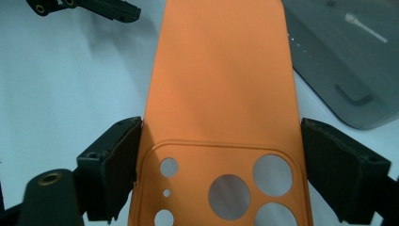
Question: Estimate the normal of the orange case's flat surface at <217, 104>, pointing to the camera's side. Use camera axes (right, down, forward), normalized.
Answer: x=-0.02, y=-0.40, z=-0.92

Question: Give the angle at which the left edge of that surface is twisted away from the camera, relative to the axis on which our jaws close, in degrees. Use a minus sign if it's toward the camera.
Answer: 2

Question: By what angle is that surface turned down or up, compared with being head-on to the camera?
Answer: 26° up

